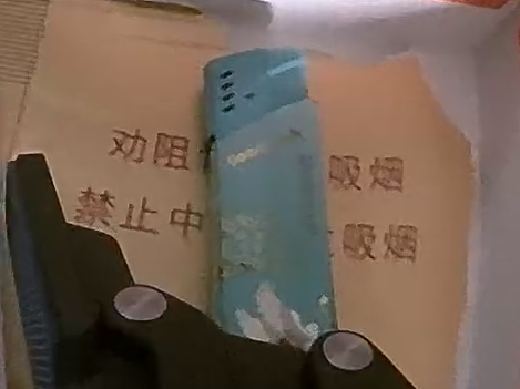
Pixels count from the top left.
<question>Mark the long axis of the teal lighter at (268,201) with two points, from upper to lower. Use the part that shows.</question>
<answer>(250,50) and (275,351)</answer>
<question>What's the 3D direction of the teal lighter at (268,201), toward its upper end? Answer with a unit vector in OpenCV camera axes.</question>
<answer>(-0.11, -0.95, 0.30)</answer>
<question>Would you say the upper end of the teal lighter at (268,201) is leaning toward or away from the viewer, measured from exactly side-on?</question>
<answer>away from the viewer</answer>
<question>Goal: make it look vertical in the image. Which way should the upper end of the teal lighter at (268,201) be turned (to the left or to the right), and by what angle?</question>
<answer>turn it 5 degrees to the right</answer>
